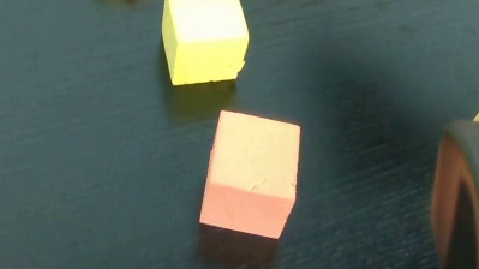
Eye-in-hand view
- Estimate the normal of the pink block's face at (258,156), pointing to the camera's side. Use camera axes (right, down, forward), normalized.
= [0.17, -0.44, -0.88]
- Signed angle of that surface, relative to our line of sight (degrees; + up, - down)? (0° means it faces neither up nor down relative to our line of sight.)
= 25
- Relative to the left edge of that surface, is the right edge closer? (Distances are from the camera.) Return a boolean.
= False
